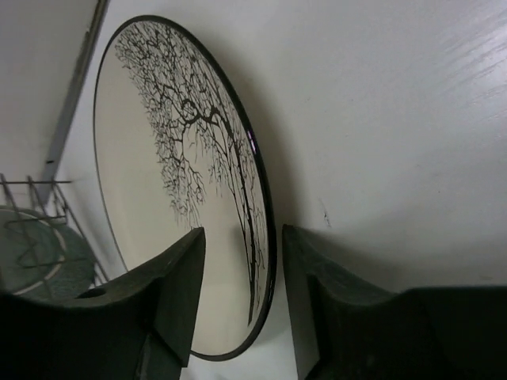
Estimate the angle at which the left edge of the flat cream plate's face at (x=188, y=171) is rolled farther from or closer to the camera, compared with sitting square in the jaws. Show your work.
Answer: Normal (right, down, forward): [-0.74, 0.18, -0.65]
Line between the fingertips: [1.00, -0.01, -0.01]
Result: 47° farther.
